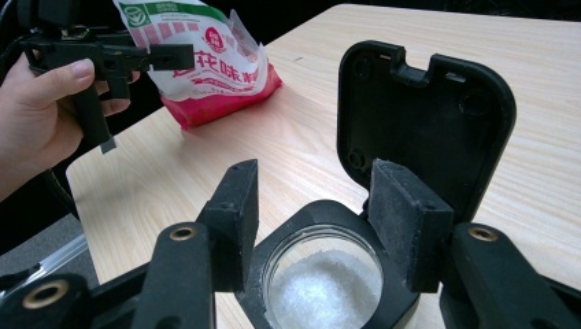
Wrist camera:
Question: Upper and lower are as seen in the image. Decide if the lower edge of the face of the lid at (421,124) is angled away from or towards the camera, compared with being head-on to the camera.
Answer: away

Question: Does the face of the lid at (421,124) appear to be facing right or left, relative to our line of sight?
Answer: left

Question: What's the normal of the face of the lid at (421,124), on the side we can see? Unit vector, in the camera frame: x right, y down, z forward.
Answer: x=-0.81, y=0.41, z=-0.43

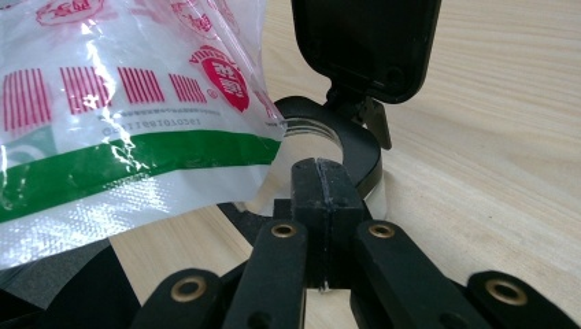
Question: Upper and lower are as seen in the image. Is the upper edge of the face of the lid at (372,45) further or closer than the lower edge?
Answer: closer

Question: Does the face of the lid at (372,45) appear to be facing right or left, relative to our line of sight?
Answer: left

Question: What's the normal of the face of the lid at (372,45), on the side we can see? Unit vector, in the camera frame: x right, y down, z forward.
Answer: x=-0.77, y=0.55, z=-0.34

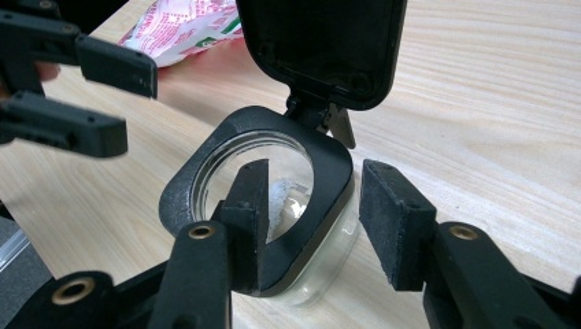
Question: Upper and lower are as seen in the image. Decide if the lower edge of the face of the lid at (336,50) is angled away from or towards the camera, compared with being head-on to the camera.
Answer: away

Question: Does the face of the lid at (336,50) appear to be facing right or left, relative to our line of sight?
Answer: left

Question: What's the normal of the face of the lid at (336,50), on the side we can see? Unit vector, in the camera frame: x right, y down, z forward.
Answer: x=-0.66, y=0.62, z=-0.42

